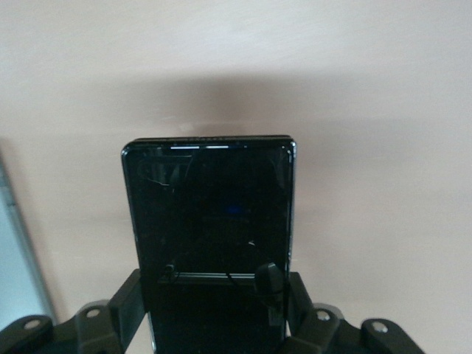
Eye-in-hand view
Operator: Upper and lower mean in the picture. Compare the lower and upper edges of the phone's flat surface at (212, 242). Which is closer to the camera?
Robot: the upper edge
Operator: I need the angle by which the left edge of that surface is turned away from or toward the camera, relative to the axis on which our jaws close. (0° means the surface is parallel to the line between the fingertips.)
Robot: 2° away from the camera
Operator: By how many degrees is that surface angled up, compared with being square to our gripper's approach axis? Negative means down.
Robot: -12
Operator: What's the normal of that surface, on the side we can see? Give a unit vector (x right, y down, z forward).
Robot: [-0.04, 0.31, -0.95]
